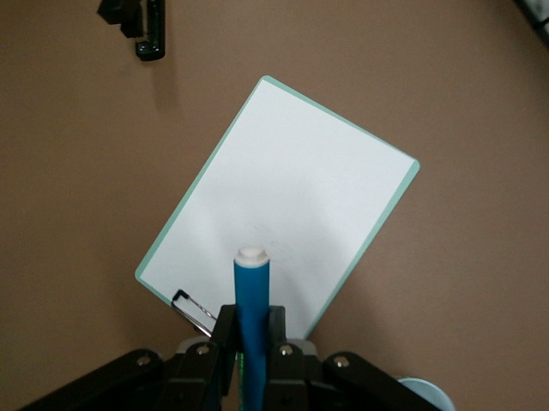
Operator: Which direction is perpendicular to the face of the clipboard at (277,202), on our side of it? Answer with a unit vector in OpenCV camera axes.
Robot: x=-0.19, y=-0.11, z=-0.98
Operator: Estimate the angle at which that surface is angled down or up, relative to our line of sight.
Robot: 7° up
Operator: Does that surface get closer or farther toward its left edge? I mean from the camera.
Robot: farther
